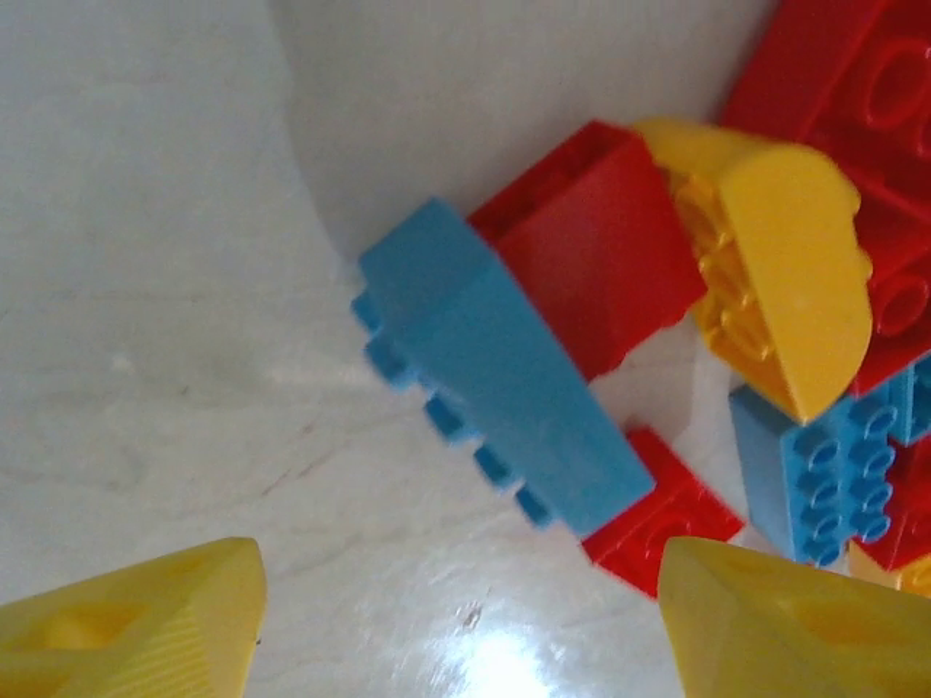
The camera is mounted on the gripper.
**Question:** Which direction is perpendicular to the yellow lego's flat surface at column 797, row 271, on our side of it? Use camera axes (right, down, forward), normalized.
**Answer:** x=0.27, y=0.50, z=-0.83

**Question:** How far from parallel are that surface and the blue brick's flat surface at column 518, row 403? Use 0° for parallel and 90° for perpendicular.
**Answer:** 2°

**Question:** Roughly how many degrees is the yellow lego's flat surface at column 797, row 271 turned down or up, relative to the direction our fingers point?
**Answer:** 5° down

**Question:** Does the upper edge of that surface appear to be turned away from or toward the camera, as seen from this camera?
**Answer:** Toward

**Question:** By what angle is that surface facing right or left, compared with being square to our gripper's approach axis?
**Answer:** 15° right

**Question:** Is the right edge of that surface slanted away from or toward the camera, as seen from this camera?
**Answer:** Away

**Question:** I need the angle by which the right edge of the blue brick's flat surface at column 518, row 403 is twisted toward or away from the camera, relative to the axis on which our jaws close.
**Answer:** 16° away

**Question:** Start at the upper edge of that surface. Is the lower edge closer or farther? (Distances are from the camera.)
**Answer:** Farther

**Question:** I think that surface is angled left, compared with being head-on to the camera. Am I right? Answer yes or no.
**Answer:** No

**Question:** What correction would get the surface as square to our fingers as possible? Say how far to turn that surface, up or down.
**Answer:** Turn it 5° up

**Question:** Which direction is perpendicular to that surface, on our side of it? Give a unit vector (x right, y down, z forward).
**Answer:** x=0.29, y=0.49, z=-0.82

